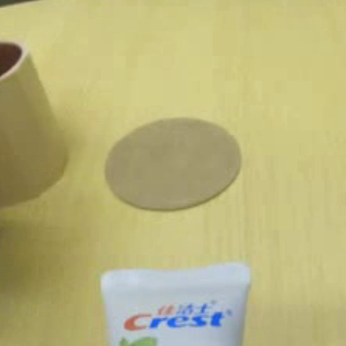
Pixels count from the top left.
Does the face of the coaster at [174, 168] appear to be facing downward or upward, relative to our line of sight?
Upward

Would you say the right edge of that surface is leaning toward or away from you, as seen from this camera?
Toward me

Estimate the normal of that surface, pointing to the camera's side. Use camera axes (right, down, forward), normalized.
[-0.12, -0.70, -0.70]

